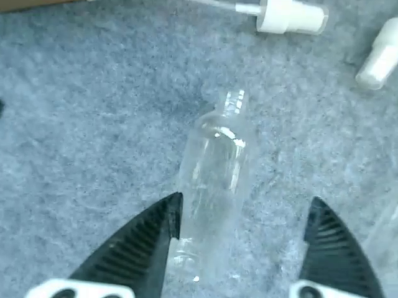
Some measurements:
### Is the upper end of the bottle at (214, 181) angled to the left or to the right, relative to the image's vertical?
Right.

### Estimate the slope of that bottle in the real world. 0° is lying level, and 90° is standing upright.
0 deg.

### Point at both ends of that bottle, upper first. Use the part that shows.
(229, 88) and (198, 283)

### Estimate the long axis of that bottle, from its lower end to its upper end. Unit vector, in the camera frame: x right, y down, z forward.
[0.16, -0.99, 0.01]

